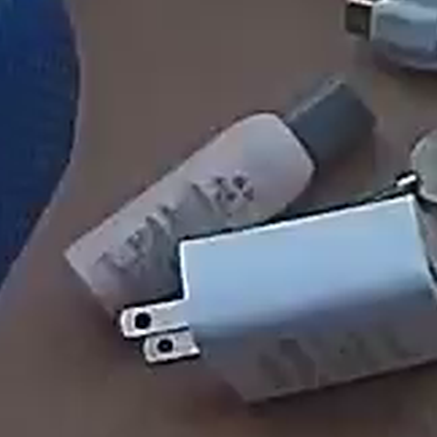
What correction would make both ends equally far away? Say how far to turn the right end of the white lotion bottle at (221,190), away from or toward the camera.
turn it 5° toward the camera
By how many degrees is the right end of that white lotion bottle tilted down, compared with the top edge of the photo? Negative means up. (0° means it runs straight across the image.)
-32
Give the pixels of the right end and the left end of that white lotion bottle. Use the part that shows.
(366,97) and (77,280)
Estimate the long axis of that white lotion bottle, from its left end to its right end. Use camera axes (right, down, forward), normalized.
(0.83, -0.55, 0.08)
